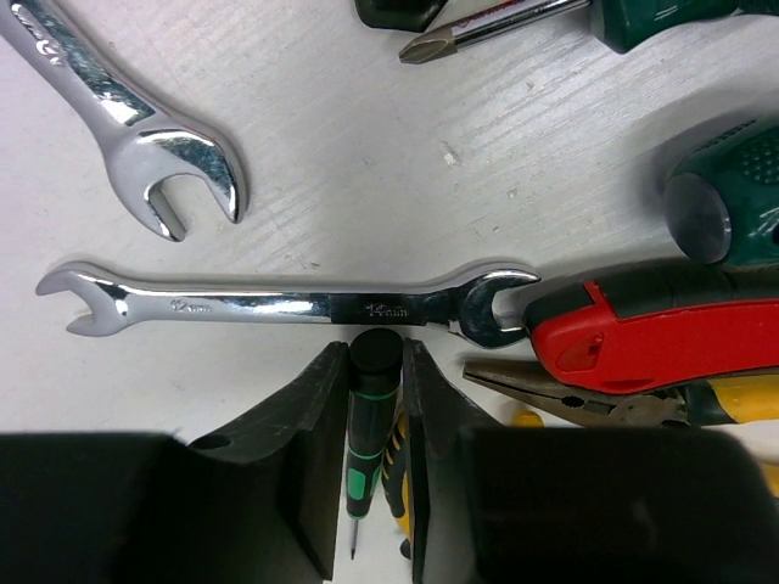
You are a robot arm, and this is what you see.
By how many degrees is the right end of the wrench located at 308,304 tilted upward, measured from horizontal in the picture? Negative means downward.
-1
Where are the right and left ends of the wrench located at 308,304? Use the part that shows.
539,307 and 37,301
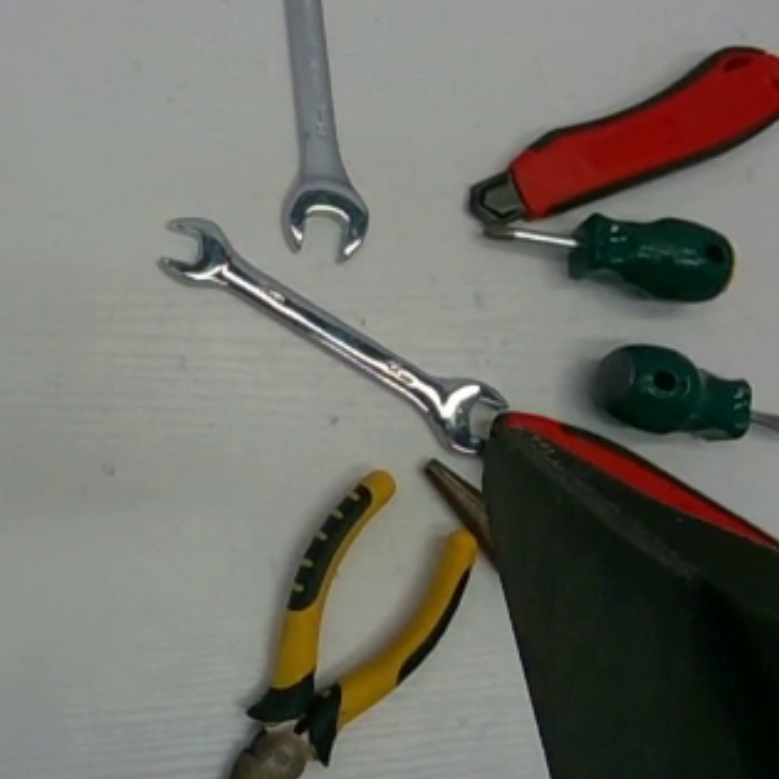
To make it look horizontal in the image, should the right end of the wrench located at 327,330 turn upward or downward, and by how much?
Turn it upward by 31°
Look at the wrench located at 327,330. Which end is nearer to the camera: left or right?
The left end
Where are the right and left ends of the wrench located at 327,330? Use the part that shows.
494,432 and 164,231
